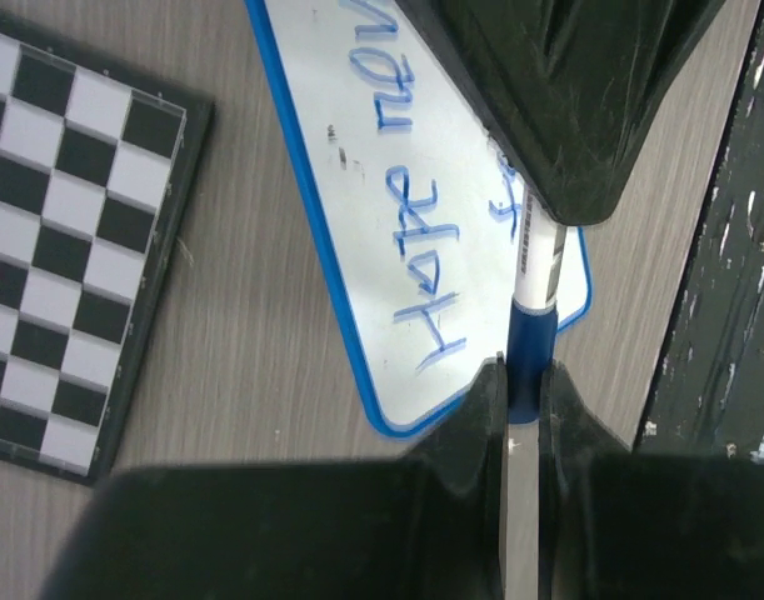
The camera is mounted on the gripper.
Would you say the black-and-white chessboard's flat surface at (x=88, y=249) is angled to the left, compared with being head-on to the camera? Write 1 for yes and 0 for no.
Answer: 1
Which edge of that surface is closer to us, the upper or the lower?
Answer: The upper edge
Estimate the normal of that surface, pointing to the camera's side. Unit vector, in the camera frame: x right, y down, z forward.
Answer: (-0.21, 0.21, -0.95)
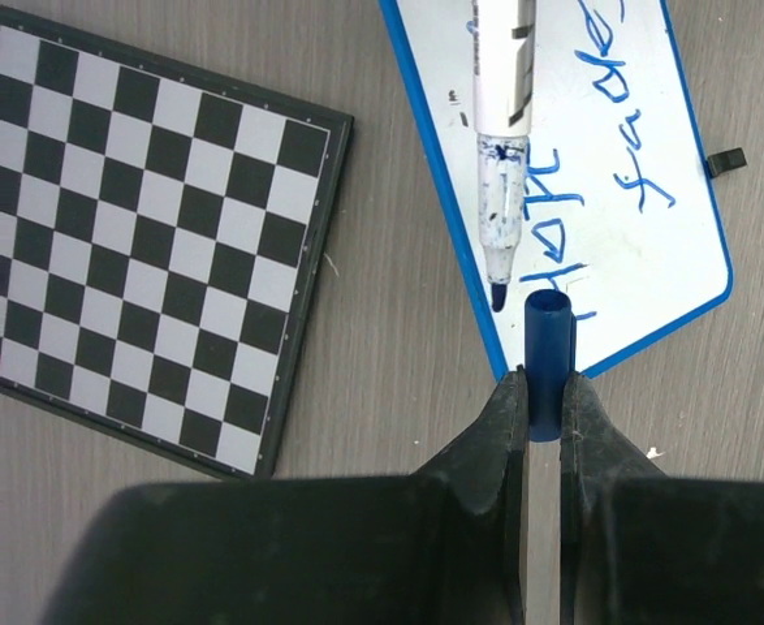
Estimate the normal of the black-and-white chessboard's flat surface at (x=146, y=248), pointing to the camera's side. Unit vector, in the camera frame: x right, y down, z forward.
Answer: (-0.43, 0.15, -0.89)
